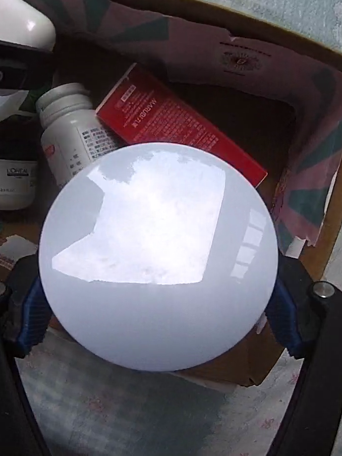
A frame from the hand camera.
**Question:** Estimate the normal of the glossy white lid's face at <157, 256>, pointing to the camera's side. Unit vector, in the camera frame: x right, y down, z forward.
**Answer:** x=0.01, y=-0.19, z=-0.98

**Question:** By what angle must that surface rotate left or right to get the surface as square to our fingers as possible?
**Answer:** turn it 3° right

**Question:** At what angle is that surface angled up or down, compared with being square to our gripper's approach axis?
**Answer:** 40° up

